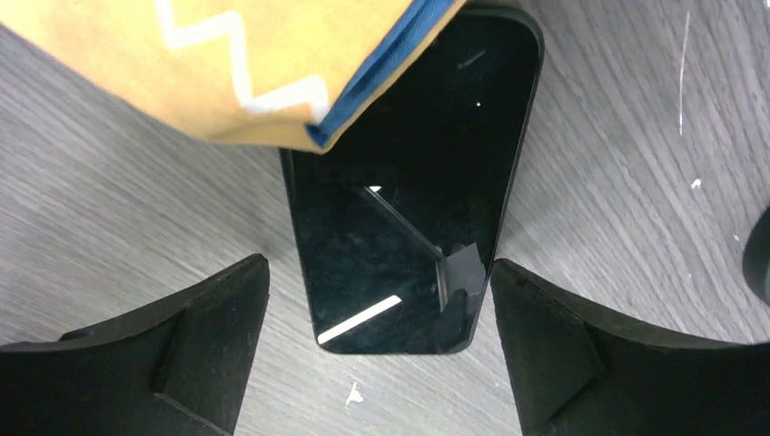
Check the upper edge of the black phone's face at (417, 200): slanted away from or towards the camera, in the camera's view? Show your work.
Normal (right, down, forward): (0.00, 0.60, -0.80)
Result: Towards
